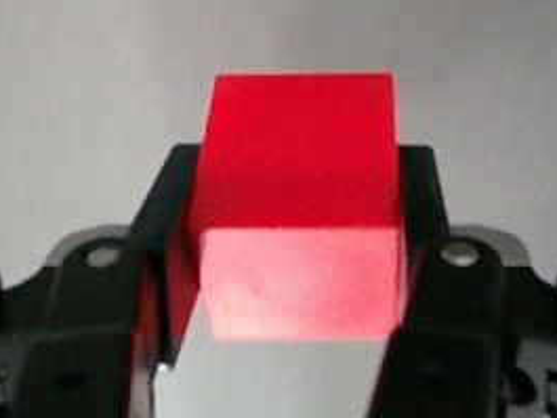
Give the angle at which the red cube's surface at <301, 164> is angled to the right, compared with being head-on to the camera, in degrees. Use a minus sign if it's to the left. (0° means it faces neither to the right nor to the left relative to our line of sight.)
-3
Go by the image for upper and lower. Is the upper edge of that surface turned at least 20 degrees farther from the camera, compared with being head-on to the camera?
Yes
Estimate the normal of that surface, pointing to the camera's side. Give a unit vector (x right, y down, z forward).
(-0.06, -0.57, -0.82)
